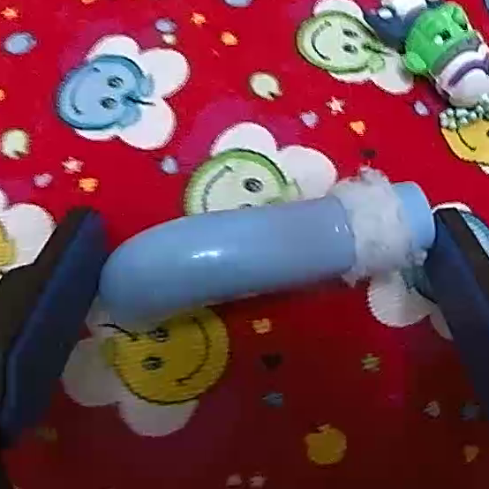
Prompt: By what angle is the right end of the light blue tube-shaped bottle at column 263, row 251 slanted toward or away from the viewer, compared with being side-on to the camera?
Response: 6 degrees away from the viewer

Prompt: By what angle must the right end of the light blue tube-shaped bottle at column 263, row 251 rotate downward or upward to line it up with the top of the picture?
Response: turn it 13 degrees downward

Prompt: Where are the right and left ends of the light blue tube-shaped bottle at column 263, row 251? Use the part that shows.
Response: column 430, row 208 and column 94, row 283

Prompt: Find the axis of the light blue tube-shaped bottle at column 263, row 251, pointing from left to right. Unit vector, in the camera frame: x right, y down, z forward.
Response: x=0.97, y=-0.22, z=0.06

